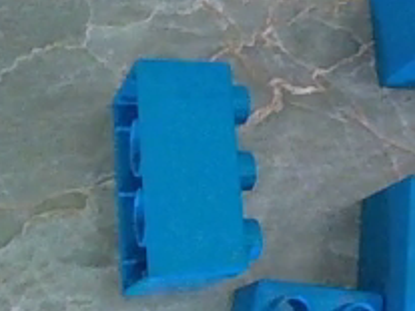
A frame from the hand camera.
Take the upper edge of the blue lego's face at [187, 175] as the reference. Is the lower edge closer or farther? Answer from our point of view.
Closer
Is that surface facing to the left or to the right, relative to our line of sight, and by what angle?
11° to the right
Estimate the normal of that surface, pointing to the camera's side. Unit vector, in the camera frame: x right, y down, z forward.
[0.21, -0.23, -0.95]
